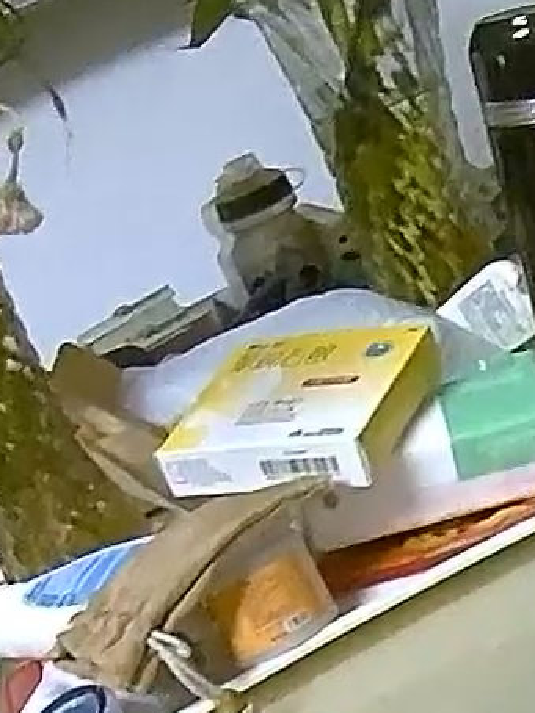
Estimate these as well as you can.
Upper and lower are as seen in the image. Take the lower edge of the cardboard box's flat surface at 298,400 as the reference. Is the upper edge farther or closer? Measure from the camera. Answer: Farther
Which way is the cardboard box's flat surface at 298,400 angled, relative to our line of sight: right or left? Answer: Left
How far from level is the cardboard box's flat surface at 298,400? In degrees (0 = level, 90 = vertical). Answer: 9 degrees
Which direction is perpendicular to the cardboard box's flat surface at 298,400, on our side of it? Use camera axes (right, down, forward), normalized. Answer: (-0.33, -0.83, -0.45)
